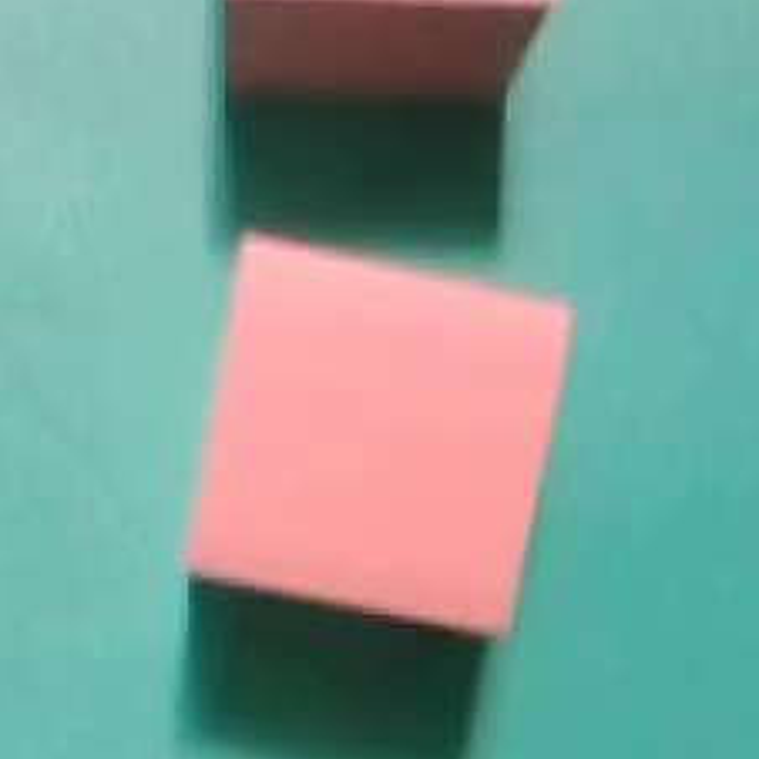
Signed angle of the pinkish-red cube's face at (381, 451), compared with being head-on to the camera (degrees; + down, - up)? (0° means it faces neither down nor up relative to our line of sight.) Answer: 0
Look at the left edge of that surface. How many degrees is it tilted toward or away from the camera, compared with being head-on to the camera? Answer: 4° toward the camera
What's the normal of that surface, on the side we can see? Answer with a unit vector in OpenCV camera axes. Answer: x=0.08, y=-0.05, z=-1.00
